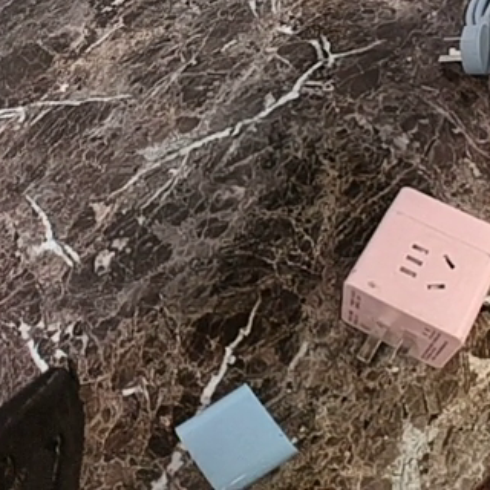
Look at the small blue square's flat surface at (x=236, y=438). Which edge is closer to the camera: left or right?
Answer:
the right edge
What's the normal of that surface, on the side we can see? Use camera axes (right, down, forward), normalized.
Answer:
[-0.14, -0.43, -0.89]
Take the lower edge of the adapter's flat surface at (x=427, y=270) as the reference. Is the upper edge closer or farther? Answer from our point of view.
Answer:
farther
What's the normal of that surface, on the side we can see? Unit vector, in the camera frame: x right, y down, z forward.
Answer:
[-0.14, -0.43, -0.89]
